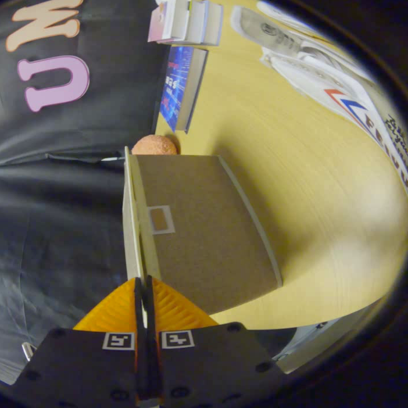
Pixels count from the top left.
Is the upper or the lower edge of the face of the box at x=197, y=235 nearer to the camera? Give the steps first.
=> Normal (right, down, forward): (0.38, -0.56, -0.74)
Result: Lower.
